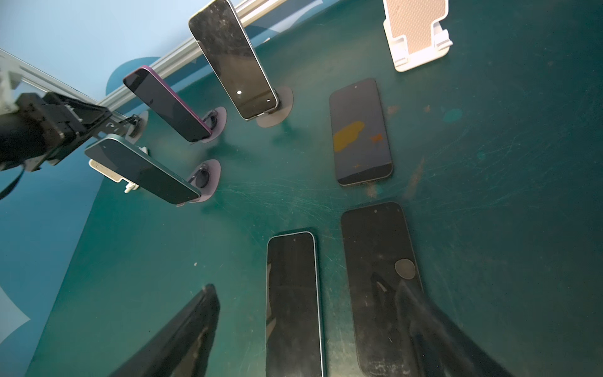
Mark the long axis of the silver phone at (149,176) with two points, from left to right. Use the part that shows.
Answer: (94,140) and (194,204)
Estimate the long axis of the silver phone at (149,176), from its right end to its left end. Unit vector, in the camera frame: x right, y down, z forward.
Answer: (-0.38, -0.50, -0.78)
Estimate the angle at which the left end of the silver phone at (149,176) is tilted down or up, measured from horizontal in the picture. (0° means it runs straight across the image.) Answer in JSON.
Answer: {"direction": "up", "degrees": 33}
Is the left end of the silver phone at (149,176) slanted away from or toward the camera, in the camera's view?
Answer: toward
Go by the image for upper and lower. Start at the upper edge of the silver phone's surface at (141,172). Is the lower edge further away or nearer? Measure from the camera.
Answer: further away
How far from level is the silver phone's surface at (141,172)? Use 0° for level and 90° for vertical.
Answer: 80°
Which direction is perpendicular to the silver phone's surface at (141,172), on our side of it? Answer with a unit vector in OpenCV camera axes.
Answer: (0.00, 0.84, -0.54)
